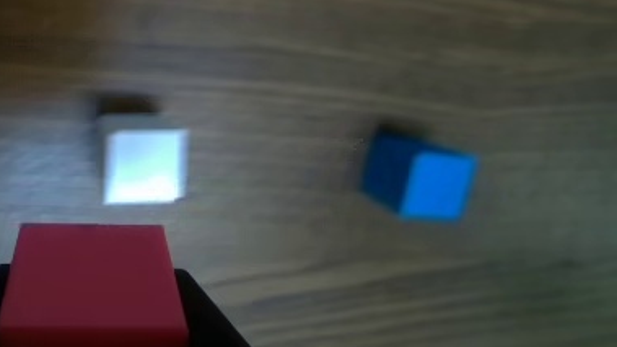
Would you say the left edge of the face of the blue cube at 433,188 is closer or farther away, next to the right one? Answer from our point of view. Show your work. Normal (right, down, forward): x=0.47, y=0.31, z=-0.83
Result: closer
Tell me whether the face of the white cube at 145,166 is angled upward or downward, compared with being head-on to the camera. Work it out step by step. Normal (right, down, forward): x=0.49, y=0.30, z=-0.82
Result: downward
